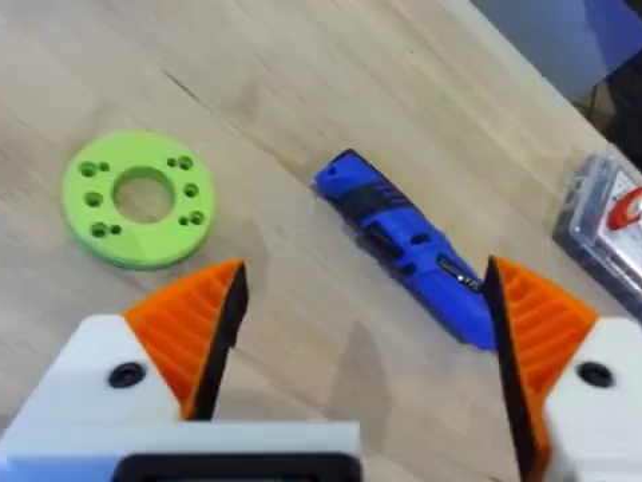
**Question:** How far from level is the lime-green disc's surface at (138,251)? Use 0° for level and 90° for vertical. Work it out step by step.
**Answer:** Normal (right, down, forward): [0.40, -0.23, -0.89]
Up: [0.40, -0.24, -0.88]
Result: 0°.

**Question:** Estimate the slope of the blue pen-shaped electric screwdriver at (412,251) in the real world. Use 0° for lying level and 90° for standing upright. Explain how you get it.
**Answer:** Ends: upper (332,160); lower (497,345)
Axis, lower to upper (right, down, forward): [-0.67, -0.74, -0.01]
Up: [0.40, -0.24, -0.88]
Result: 4°.

